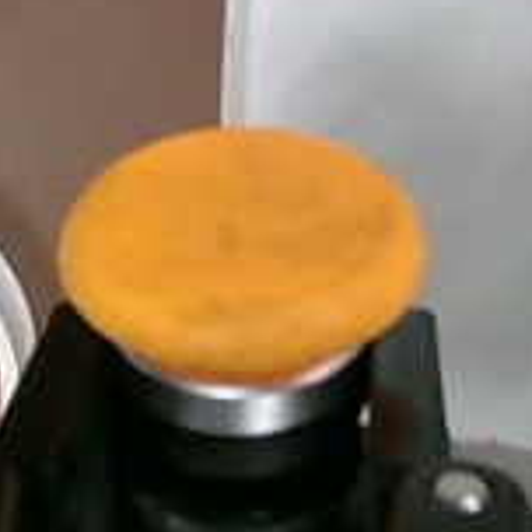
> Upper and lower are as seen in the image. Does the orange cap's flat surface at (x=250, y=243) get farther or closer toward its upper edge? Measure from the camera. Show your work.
Normal (right, down, forward): [0.05, -0.74, -0.67]
Result: Farther
